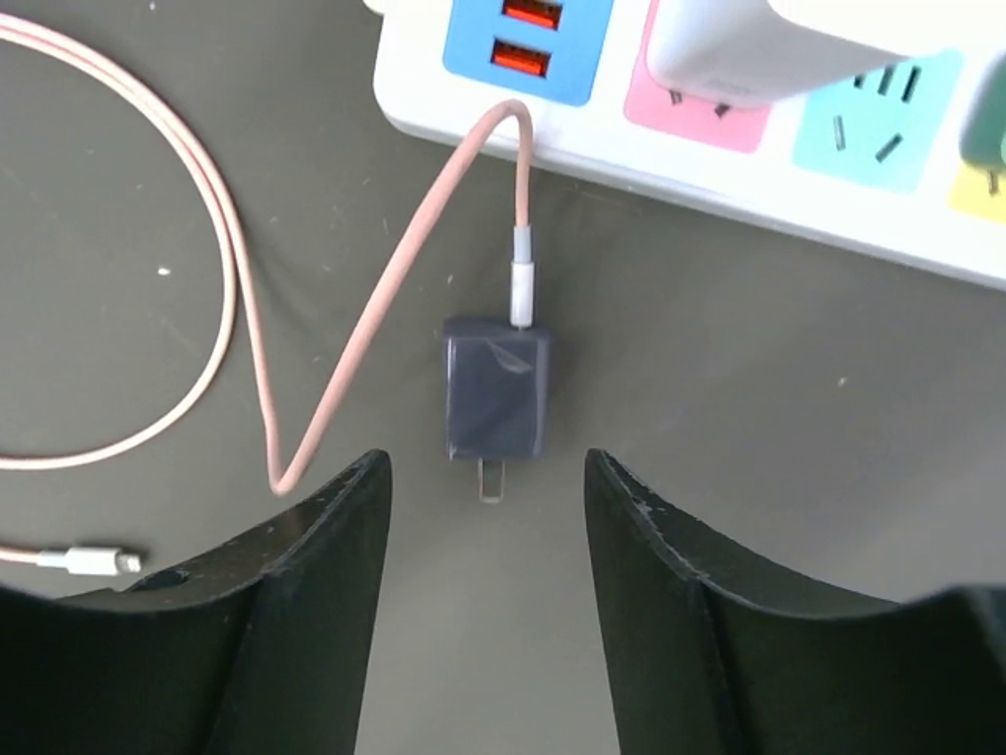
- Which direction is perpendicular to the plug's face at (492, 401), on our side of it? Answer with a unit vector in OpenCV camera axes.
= x=0.05, y=0.27, z=-0.96
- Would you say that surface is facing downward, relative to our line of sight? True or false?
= true
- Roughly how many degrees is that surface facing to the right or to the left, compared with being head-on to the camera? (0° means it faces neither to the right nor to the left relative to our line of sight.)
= 2° to the right
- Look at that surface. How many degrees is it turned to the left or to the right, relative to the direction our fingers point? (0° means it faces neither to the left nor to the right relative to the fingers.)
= 3° to the right
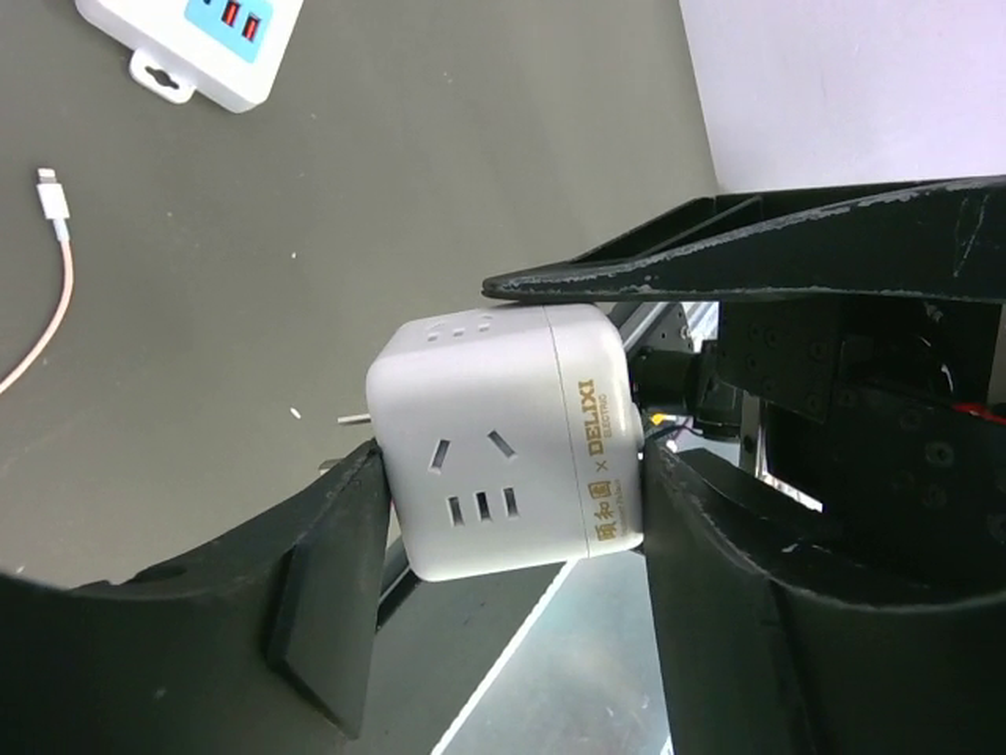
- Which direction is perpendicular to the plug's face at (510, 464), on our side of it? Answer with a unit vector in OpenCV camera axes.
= x=-0.01, y=0.17, z=-0.99
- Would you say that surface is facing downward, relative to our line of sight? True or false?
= true
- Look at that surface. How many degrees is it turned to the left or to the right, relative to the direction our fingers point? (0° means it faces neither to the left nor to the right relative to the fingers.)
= 1° to the right
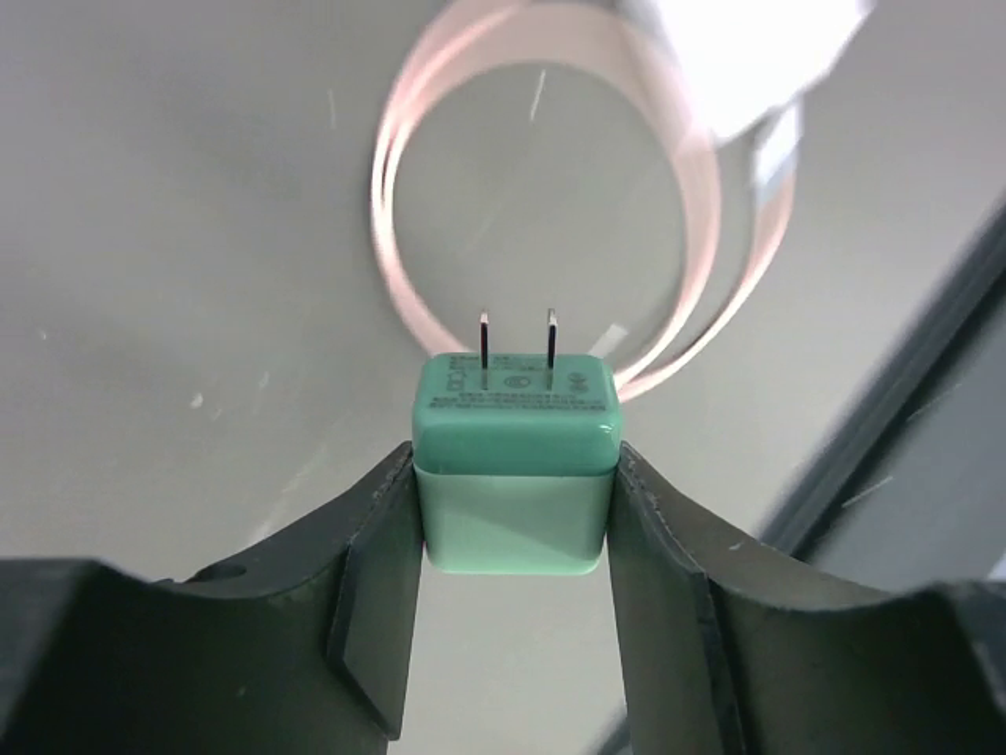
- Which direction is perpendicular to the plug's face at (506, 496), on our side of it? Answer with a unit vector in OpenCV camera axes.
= x=-0.03, y=0.56, z=-0.83
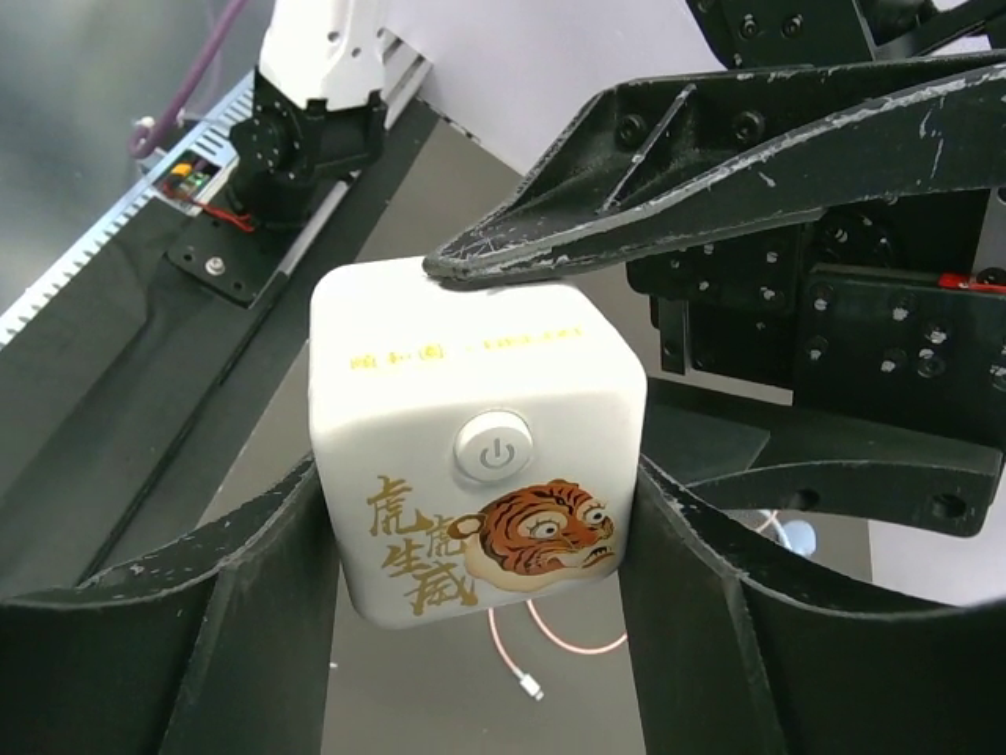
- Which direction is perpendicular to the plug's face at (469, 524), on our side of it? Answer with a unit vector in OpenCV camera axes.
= x=0.20, y=0.49, z=-0.85
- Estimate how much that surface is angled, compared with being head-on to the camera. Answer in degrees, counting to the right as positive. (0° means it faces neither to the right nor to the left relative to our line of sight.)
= 12
